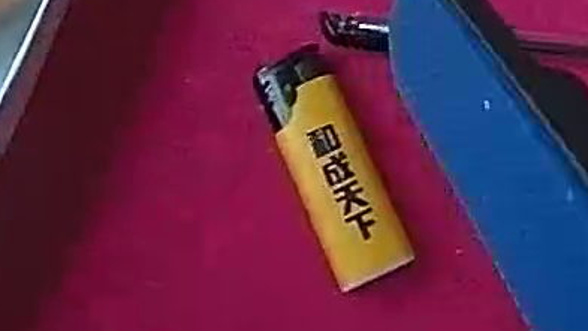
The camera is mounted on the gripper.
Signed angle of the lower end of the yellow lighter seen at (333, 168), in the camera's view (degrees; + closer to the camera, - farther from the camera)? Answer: 10
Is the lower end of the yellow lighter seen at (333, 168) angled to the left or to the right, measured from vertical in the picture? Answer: Right
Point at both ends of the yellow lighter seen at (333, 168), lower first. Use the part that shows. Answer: (377, 281) and (286, 55)
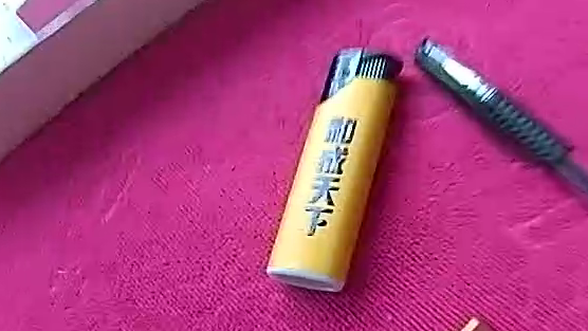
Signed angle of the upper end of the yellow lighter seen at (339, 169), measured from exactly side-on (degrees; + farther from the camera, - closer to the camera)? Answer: 26
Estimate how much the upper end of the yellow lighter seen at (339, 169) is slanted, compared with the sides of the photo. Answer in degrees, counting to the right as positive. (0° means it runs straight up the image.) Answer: 15
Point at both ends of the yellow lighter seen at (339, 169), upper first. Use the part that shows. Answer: (372, 49) and (306, 288)
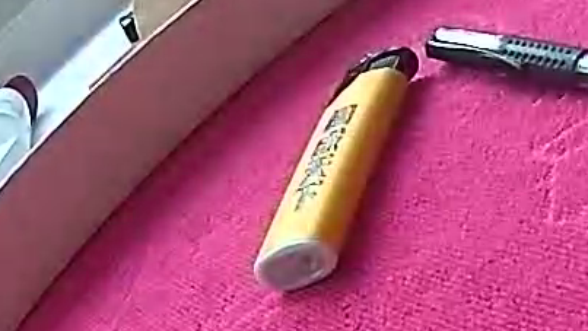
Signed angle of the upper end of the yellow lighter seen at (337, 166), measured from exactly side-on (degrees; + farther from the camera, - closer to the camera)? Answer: 46
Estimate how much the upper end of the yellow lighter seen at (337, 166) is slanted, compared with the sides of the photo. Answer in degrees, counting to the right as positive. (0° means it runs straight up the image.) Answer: 25
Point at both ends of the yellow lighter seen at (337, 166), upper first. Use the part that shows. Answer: (400, 44) and (283, 293)
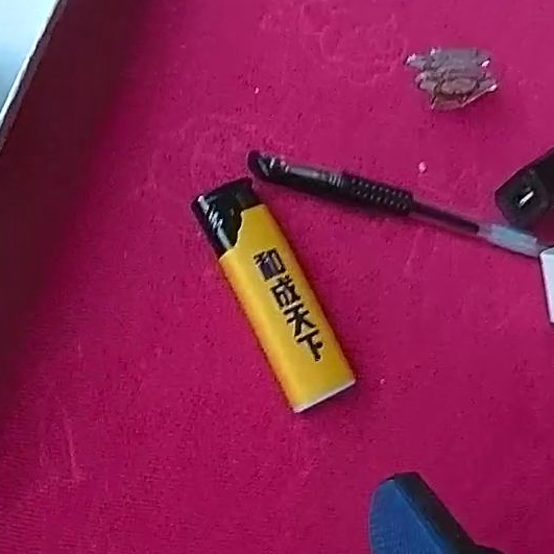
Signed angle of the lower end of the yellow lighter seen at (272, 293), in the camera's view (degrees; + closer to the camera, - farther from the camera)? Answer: 10
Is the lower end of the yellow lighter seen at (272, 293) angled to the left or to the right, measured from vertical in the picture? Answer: Right
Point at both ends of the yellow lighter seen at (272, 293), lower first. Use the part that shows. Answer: (322, 403) and (219, 184)
